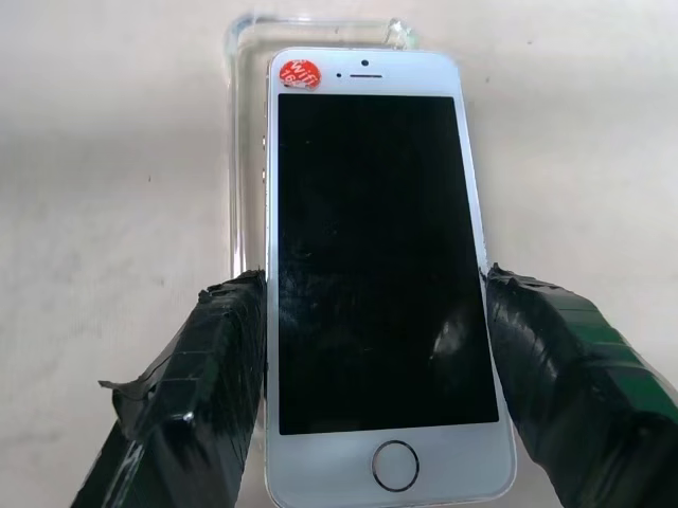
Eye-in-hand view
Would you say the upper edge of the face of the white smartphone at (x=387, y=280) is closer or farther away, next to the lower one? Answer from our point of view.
Farther away
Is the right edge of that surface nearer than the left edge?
Nope
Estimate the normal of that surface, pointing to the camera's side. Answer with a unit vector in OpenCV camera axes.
[0.09, -0.30, -0.95]
